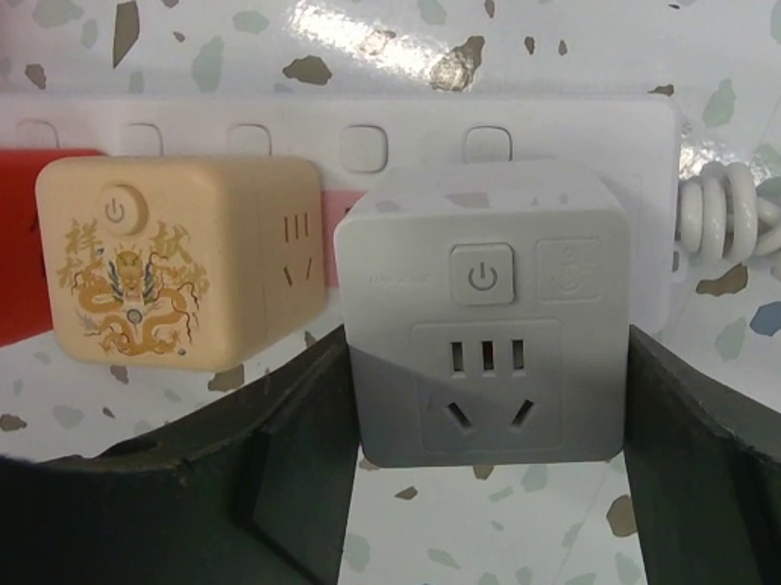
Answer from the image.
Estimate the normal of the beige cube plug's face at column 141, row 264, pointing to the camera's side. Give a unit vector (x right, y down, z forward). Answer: [-0.31, 0.22, -0.93]
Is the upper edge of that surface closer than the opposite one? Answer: Yes.
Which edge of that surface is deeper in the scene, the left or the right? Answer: The left edge.
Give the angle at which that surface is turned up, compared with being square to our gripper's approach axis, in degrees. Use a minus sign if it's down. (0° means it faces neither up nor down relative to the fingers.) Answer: 40
